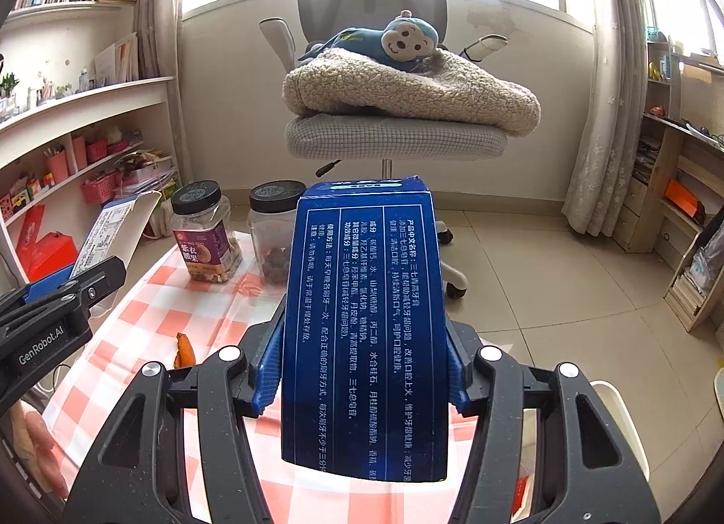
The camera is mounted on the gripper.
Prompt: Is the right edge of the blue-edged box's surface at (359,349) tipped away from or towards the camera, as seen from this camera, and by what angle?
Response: 7 degrees towards

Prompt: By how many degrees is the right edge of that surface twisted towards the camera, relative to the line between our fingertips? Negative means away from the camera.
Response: 7

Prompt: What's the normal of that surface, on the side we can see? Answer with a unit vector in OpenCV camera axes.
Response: x=-0.11, y=-0.31, z=-0.94

